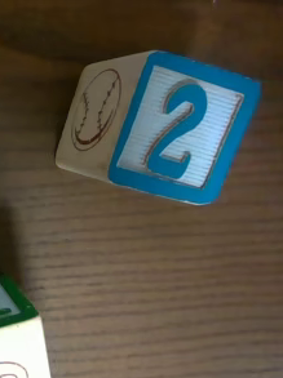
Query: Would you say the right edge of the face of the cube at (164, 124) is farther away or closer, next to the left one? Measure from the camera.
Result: Farther away
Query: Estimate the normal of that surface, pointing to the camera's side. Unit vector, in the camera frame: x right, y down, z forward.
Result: x=0.56, y=0.17, z=-0.81
